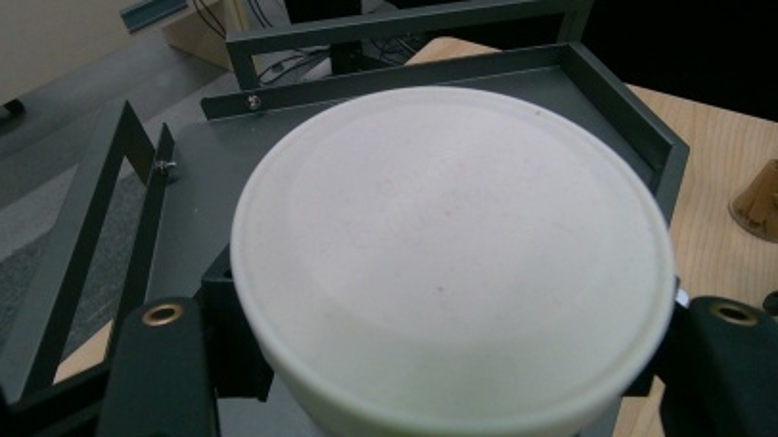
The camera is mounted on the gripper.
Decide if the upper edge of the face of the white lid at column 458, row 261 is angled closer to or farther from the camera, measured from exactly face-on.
Farther

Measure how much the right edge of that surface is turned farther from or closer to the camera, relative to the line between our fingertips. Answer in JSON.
{"direction": "closer", "degrees": 1}

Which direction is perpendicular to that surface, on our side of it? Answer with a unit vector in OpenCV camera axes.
(0.02, -0.60, -0.80)

